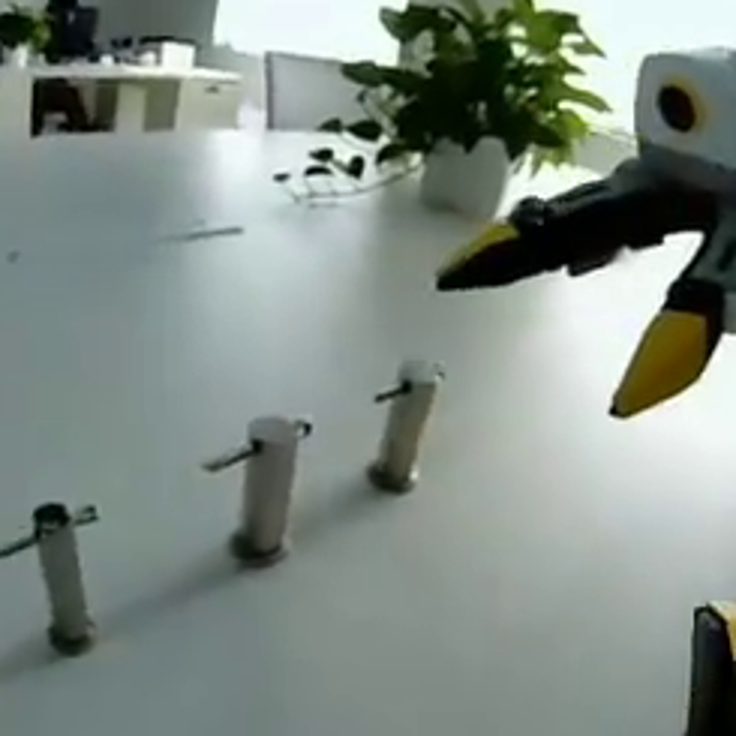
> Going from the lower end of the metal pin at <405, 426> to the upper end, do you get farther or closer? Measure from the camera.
Closer.
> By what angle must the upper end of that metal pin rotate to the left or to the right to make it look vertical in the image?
Turn it to the left by 15°.
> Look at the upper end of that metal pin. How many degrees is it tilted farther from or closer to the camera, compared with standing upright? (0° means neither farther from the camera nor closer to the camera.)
Farther from the camera by 2°.
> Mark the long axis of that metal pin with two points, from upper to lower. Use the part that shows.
<422, 361> and <388, 490>
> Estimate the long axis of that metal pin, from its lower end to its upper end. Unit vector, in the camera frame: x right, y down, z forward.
[0.19, -0.89, -0.42]
